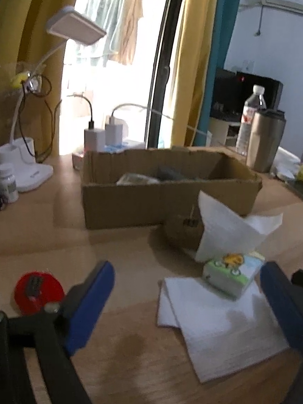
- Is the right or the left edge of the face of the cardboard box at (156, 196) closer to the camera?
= Left.
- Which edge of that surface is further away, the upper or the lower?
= Lower.
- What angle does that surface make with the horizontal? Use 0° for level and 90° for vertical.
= 82 degrees.
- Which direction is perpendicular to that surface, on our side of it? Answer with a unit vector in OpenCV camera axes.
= [0.20, 0.64, -0.74]
